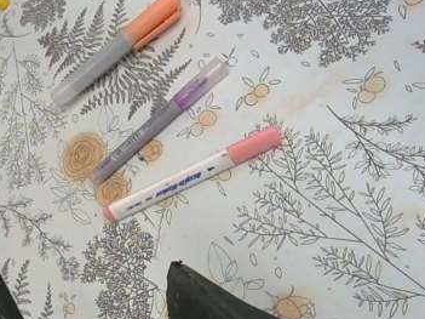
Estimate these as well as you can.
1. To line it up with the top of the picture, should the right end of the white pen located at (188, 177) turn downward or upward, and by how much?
Turn it down by 26 degrees
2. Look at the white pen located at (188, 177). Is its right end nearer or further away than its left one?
Nearer
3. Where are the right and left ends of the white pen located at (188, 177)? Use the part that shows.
(279, 133) and (105, 217)
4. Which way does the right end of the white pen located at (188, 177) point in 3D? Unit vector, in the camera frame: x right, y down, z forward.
[0.89, -0.44, -0.11]
